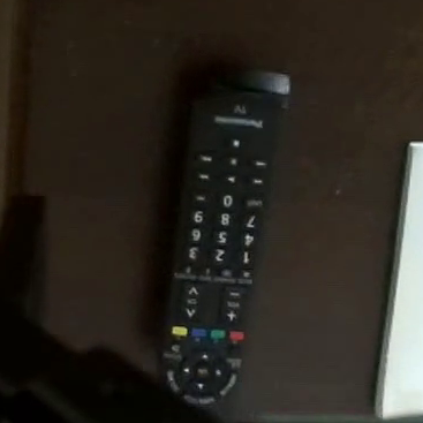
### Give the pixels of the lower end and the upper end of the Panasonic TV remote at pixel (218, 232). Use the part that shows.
(191, 404) and (244, 68)

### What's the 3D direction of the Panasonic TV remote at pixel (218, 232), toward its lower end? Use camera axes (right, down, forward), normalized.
x=-0.15, y=0.94, z=0.32

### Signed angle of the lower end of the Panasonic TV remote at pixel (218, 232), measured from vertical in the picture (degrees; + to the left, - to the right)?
9

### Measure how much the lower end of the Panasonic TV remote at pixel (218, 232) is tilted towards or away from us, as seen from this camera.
away from us by 21°

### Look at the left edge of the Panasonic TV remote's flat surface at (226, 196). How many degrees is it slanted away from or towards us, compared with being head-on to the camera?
towards us by 5°

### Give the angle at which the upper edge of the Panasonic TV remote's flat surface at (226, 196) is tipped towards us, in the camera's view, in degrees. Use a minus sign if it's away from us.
21

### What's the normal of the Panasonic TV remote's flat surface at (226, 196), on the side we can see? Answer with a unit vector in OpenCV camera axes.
x=0.06, y=0.37, z=-0.93

